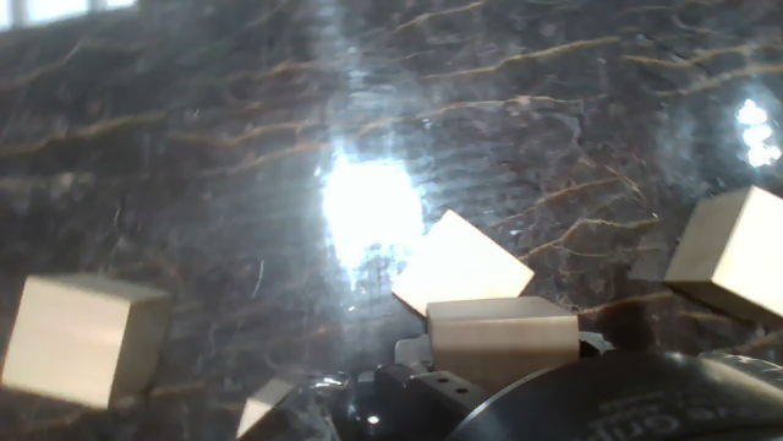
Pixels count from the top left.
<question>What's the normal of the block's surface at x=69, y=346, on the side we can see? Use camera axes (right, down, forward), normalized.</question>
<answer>[0.03, -0.02, -1.00]</answer>
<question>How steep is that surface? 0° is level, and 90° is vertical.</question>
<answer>3°</answer>
